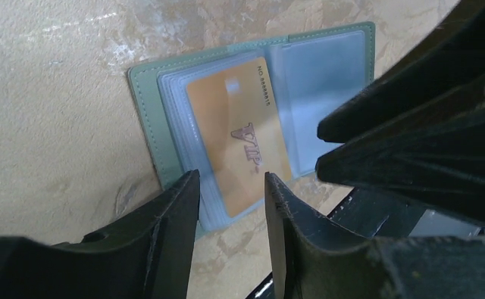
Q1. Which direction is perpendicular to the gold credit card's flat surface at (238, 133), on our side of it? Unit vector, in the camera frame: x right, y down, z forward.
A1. (0.56, 0.20, -0.80)

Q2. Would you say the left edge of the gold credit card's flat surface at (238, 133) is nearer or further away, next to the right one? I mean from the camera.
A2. Nearer

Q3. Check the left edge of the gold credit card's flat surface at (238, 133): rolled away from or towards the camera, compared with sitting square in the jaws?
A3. Towards

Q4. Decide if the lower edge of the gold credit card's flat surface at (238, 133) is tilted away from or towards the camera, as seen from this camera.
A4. Away

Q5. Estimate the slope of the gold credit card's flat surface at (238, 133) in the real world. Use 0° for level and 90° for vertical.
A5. 3 deg

